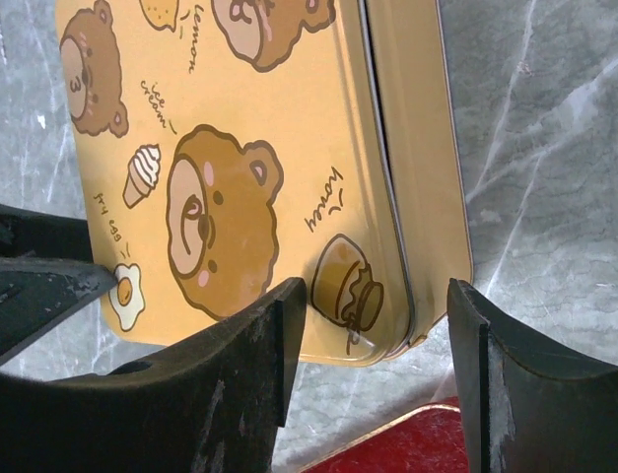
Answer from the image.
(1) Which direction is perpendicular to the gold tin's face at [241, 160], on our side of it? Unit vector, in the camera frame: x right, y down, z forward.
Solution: x=-0.67, y=0.14, z=-0.73
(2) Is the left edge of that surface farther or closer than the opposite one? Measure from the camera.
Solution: Farther
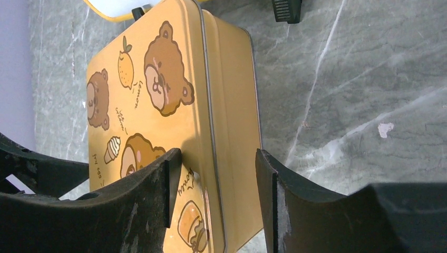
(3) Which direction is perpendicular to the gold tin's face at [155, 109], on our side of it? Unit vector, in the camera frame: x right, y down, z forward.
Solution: x=-0.64, y=0.07, z=-0.76
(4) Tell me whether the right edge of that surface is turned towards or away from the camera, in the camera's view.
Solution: Towards
